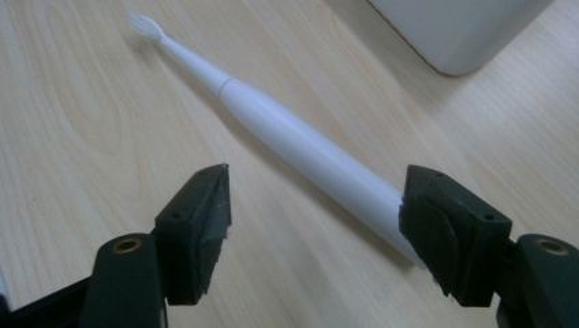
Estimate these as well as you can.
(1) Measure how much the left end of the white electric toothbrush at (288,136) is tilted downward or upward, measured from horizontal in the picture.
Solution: up by 38°
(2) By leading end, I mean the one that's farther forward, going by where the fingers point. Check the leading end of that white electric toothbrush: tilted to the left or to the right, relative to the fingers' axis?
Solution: left
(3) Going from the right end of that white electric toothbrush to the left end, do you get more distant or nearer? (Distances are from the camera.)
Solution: more distant
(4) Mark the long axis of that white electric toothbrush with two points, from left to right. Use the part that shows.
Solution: (128,11) and (436,253)
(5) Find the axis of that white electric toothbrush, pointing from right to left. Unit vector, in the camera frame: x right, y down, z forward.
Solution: [-0.76, -0.62, 0.19]
